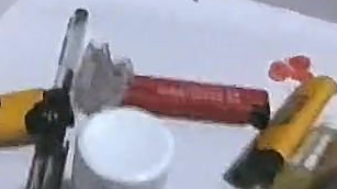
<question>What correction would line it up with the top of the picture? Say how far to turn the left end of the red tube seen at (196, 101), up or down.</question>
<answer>turn it 7 degrees down</answer>
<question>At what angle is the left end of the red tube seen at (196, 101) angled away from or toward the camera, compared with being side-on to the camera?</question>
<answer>7 degrees toward the camera</answer>
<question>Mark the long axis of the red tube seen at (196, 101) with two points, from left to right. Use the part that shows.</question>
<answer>(123, 91) and (270, 110)</answer>
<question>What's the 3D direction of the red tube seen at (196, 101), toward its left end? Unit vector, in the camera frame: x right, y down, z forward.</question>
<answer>[-0.99, -0.14, -0.08]</answer>
